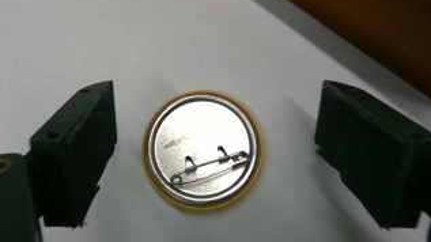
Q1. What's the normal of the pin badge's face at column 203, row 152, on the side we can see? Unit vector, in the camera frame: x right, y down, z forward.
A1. [-0.01, -0.32, -0.95]

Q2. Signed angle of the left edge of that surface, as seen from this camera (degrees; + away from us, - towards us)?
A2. 3

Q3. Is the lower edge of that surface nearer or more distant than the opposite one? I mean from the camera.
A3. nearer

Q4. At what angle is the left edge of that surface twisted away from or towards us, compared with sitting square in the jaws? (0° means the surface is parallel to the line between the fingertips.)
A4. away from us by 6°

